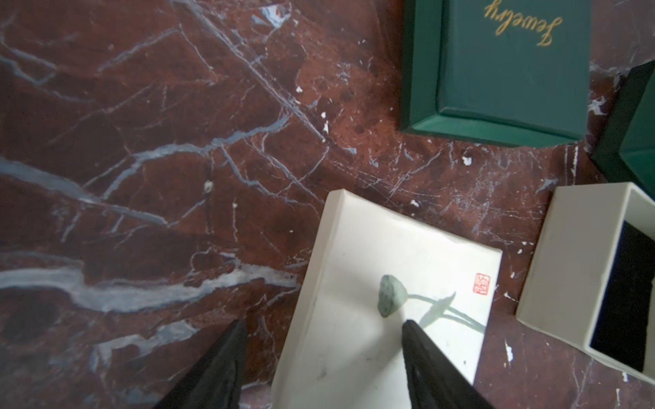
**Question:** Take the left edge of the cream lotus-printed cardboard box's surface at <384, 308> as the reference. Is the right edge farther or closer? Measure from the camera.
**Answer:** farther

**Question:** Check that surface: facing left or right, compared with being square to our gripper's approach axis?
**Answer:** right

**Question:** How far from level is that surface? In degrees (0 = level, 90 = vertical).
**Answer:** 1°

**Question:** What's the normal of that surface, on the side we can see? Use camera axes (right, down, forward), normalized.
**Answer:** x=0.26, y=-0.01, z=-0.97

